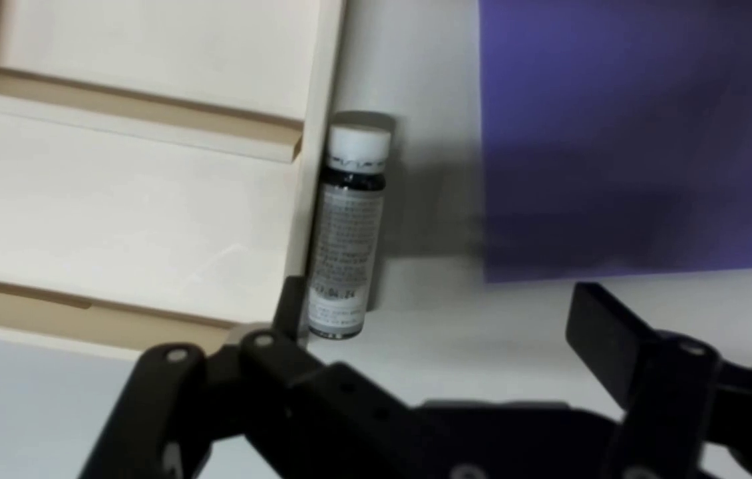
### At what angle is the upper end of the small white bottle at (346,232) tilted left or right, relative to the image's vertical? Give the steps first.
Ends: upper (361,125); lower (332,338)
Result: 8° right.

